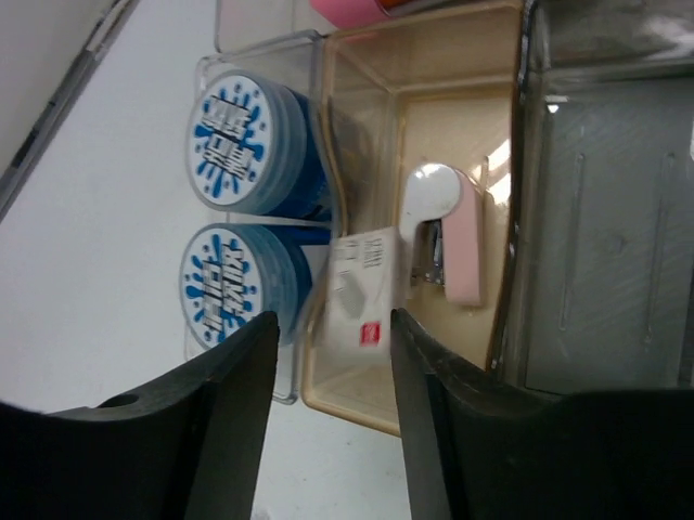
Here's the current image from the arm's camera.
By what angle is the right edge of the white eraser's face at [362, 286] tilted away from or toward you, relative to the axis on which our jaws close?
toward me by 26°
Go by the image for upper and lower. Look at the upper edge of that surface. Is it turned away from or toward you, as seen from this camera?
away from me
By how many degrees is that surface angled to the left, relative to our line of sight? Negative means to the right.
25
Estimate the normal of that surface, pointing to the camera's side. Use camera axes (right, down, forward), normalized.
(-0.45, -0.20, -0.87)
